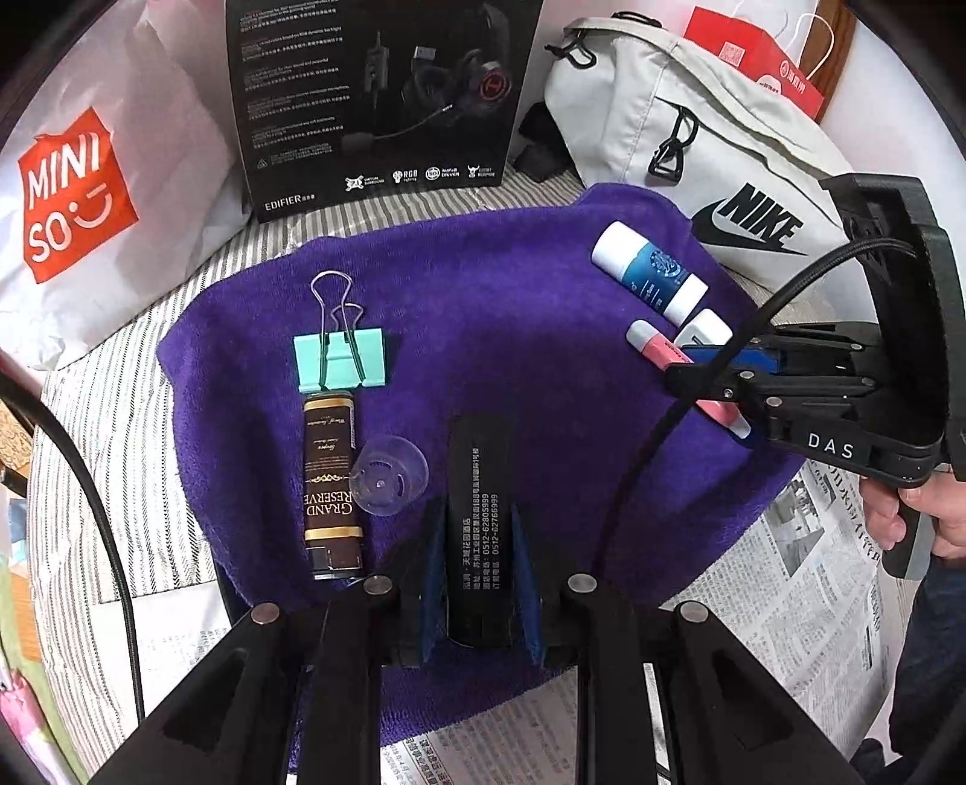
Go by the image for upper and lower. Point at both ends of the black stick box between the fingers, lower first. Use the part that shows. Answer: (480, 649) and (477, 413)
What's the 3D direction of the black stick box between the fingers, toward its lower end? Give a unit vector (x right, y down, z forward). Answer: [0.02, 0.87, -0.49]
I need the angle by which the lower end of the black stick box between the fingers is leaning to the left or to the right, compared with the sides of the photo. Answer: right by 1°
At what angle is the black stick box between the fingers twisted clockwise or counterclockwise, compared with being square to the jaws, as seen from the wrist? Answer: CCW by 1°
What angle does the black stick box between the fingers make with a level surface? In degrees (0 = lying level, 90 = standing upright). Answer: 0°
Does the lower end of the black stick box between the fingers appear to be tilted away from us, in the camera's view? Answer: no
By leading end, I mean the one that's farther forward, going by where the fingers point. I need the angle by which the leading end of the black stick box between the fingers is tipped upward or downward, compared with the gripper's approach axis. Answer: up by 49°
